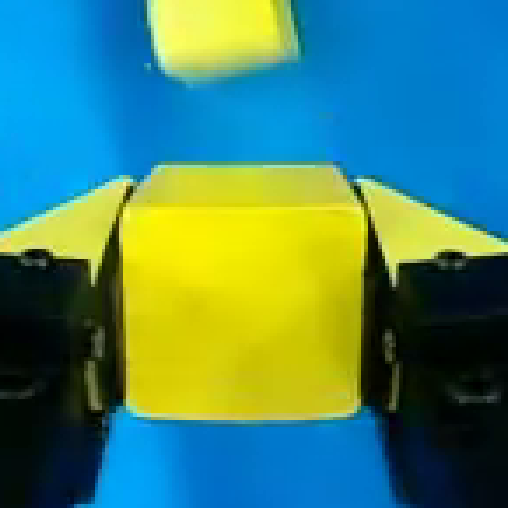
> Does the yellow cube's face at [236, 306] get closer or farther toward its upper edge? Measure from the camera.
closer
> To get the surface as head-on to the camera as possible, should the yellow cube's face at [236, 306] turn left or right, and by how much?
turn it right by 4 degrees
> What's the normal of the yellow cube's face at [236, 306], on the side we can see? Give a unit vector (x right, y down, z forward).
[-0.05, 0.26, -0.97]
